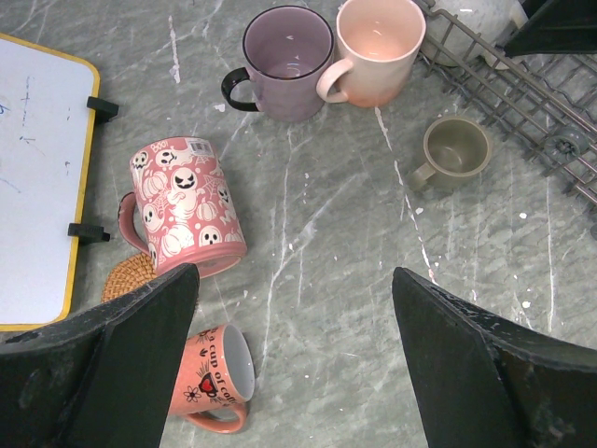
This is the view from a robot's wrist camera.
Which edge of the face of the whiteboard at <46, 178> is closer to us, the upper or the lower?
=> The lower edge
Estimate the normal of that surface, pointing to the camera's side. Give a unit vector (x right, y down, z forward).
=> (0.55, -0.24, -0.80)
